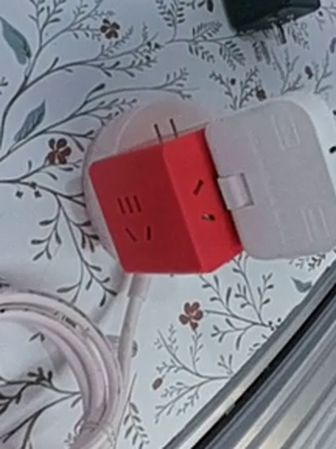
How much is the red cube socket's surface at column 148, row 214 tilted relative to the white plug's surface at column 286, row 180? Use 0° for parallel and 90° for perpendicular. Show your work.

Normal (right, down, forward): (-0.69, 0.35, -0.63)
Other normal: (-0.67, 0.36, -0.65)
Result: 2 degrees

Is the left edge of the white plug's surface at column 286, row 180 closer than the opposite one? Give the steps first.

Normal (right, down, forward): (-0.67, 0.36, -0.65)
Result: No

